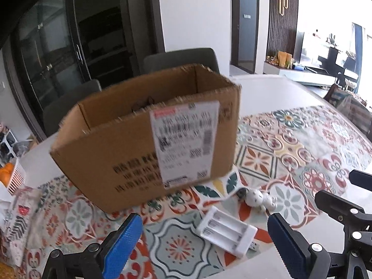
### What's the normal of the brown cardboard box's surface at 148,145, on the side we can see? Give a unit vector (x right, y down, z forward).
x=0.30, y=0.58, z=-0.76

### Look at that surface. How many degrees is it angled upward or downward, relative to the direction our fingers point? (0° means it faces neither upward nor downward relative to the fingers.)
Downward by 35°

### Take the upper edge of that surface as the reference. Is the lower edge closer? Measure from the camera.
No

